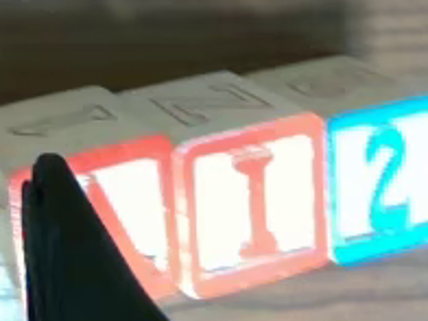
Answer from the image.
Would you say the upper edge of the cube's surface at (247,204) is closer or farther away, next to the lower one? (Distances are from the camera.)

Closer

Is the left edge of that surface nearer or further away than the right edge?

Nearer

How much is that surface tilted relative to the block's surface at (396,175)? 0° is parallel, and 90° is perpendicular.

1°

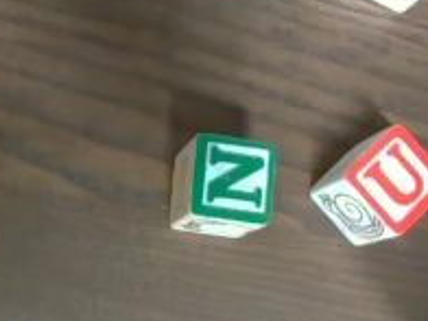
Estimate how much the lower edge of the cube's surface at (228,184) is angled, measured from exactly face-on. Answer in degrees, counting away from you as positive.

-13

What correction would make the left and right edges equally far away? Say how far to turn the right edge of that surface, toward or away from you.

Turn it toward me by 17°

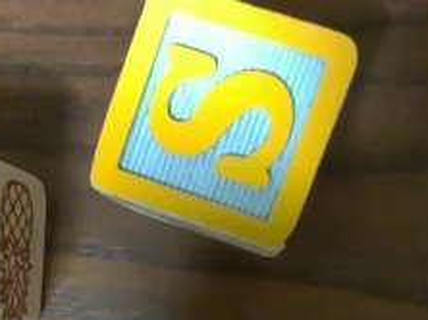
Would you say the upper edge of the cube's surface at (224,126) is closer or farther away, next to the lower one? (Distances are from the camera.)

Farther away

